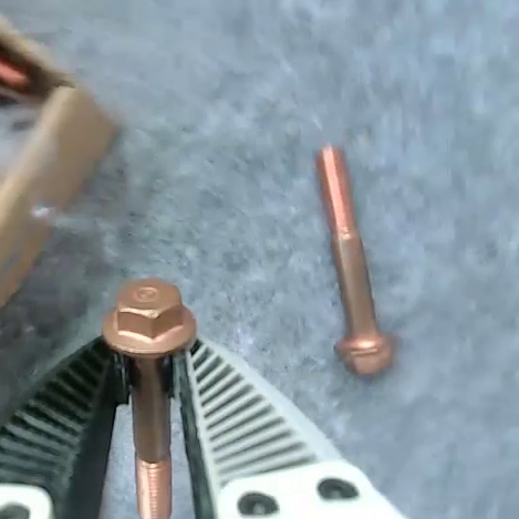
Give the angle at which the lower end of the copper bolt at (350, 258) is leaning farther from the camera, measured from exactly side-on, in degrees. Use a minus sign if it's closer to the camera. 5
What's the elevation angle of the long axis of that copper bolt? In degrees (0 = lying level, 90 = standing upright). 5 degrees.
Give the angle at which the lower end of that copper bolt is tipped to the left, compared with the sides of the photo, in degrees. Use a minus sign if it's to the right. -10
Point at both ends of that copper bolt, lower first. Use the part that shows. (371, 374) and (329, 145)
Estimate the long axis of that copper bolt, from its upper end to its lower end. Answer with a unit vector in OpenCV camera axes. x=0.18, y=0.98, z=0.05
